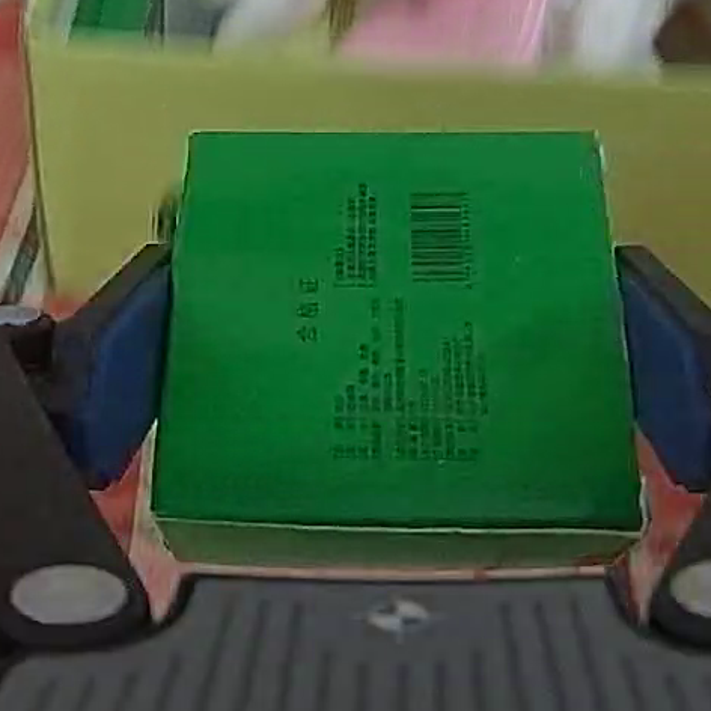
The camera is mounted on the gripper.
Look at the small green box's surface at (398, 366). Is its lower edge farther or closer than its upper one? Closer
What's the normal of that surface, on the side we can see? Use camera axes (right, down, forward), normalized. x=-0.02, y=-0.43, z=-0.90
